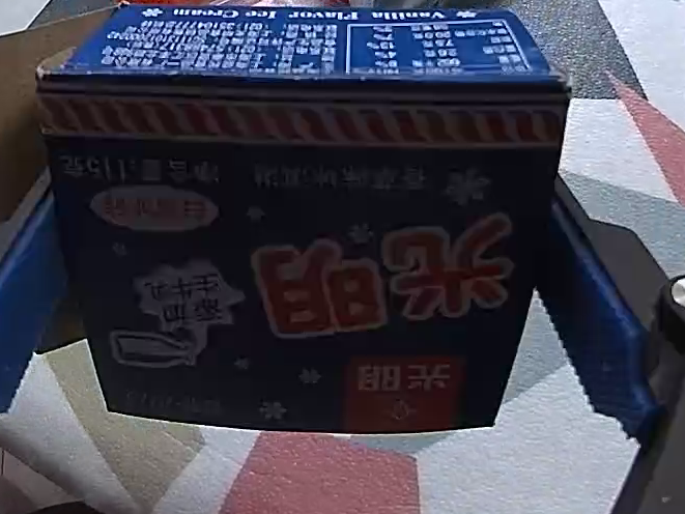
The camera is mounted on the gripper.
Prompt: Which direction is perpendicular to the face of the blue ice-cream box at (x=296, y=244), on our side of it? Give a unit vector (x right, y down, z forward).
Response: [0.01, 0.60, -0.80]

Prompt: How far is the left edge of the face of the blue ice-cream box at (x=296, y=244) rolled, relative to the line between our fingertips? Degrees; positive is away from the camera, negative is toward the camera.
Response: 3

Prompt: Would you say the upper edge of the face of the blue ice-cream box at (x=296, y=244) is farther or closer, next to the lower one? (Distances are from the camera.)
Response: closer

